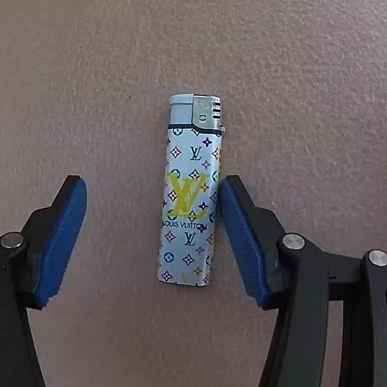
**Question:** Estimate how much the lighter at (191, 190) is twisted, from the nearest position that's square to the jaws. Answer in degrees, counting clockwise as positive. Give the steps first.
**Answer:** Ends: upper (197, 94); lower (183, 284)
Axis, lower to upper (right, down, forward): x=0.07, y=-0.99, z=-0.12
Fingers: x=-0.13, y=-0.52, z=0.84
Result: 4

